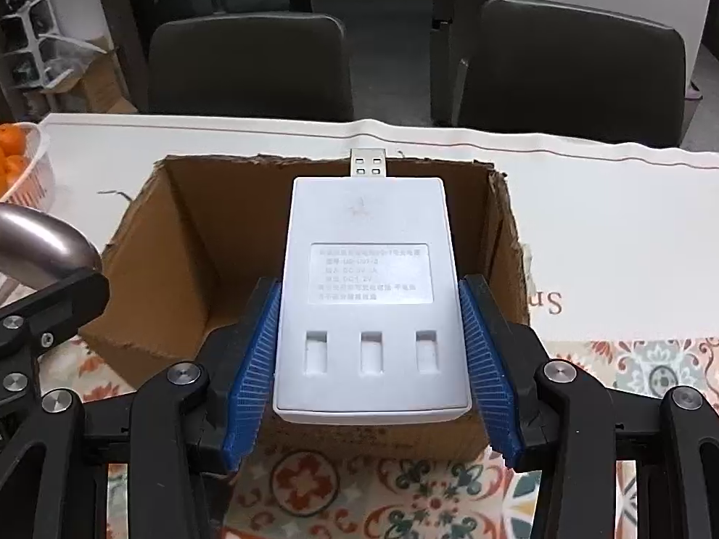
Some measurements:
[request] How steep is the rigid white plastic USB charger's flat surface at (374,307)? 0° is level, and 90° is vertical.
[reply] 13 degrees
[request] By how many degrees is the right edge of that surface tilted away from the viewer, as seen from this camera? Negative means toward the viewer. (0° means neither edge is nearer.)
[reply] -1
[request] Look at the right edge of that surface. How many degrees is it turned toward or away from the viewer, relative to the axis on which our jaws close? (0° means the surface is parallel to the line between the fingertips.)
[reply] 2 degrees toward the viewer
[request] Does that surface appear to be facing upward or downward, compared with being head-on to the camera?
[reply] Upward
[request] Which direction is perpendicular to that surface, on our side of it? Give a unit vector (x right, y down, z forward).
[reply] (-0.04, -0.42, -0.91)
